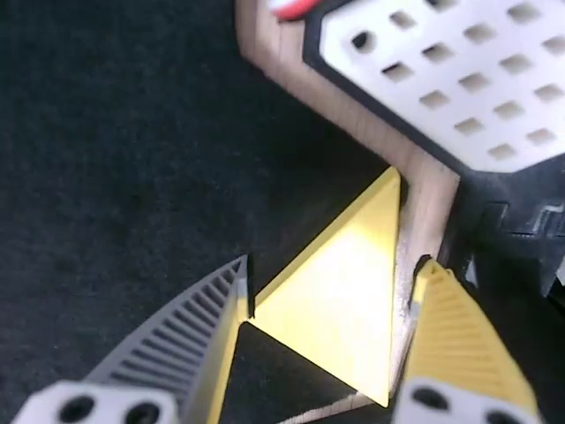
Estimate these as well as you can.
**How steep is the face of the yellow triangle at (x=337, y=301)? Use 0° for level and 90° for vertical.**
1 deg

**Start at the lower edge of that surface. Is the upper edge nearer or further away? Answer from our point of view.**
nearer

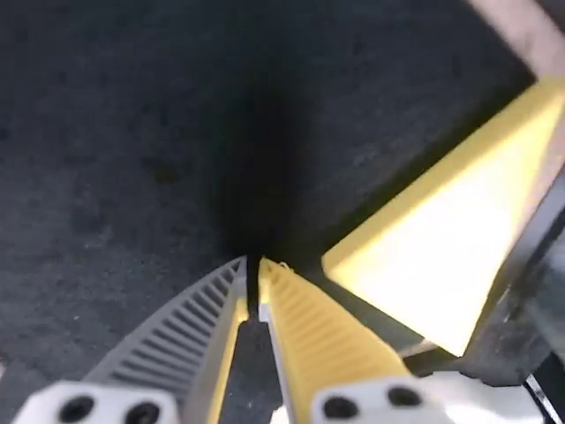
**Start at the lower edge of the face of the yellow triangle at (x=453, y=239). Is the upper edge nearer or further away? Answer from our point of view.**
nearer

